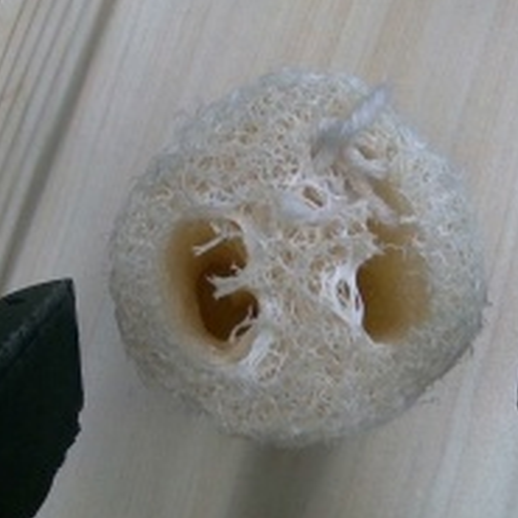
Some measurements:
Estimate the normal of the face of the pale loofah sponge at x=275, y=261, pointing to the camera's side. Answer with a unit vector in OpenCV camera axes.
[-0.11, 0.10, -0.99]
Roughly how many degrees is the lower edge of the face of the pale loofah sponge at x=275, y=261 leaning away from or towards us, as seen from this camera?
6 deg away
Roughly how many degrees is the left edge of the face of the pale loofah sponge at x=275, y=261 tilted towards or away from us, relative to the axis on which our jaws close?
7 deg away
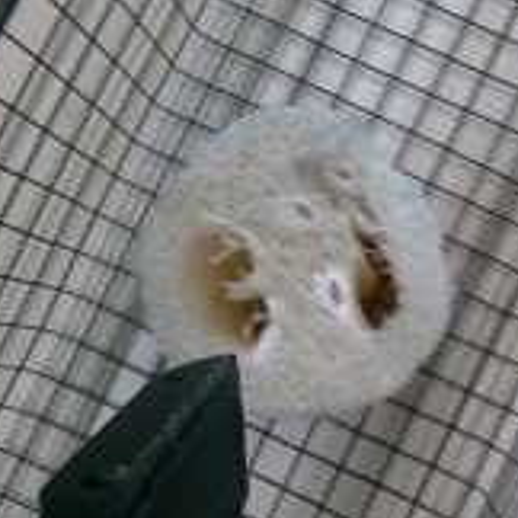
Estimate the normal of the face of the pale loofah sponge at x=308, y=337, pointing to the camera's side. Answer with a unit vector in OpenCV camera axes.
[-0.28, 0.09, -0.96]
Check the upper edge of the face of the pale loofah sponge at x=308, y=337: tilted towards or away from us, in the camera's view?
towards
